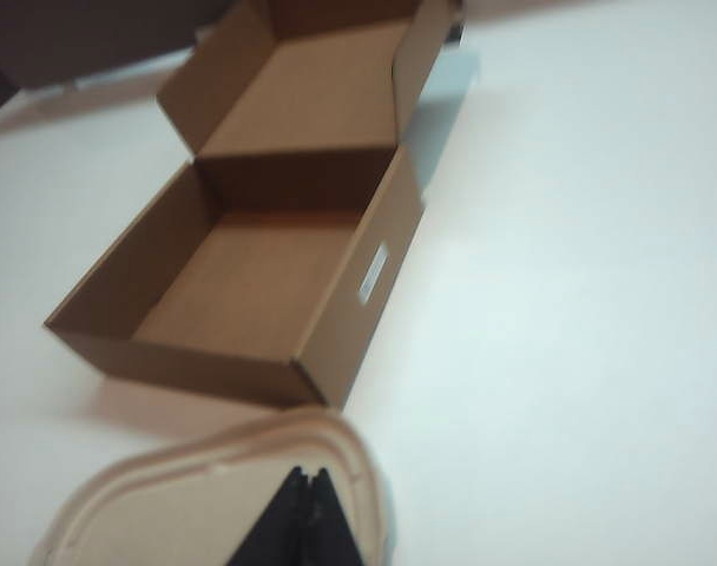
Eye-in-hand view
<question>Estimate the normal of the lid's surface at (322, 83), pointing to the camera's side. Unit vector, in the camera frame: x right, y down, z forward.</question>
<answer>x=-0.33, y=-0.61, z=-0.71</answer>
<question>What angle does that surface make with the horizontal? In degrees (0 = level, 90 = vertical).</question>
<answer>3°</answer>
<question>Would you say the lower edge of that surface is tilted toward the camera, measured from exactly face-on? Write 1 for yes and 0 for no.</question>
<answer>1</answer>
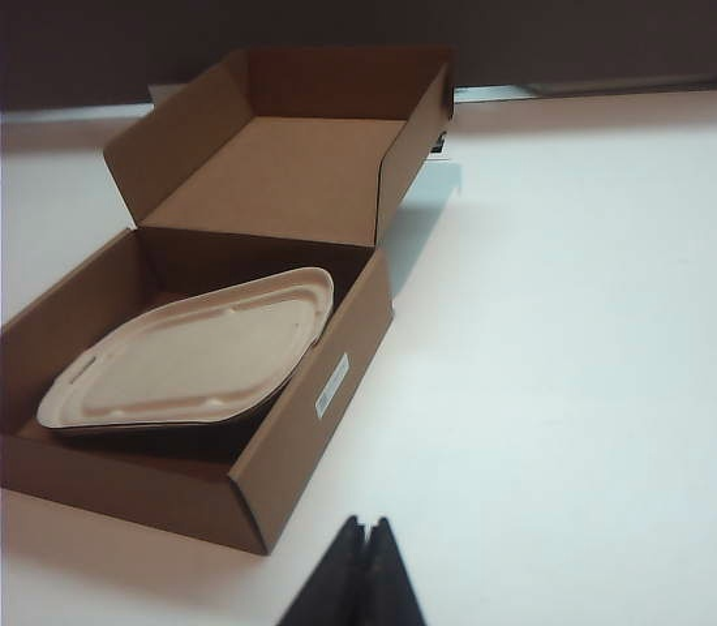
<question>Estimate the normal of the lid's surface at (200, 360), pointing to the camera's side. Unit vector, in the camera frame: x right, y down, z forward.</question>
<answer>x=-0.40, y=-0.76, z=-0.51</answer>
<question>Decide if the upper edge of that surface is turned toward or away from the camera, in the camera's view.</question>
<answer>away from the camera</answer>
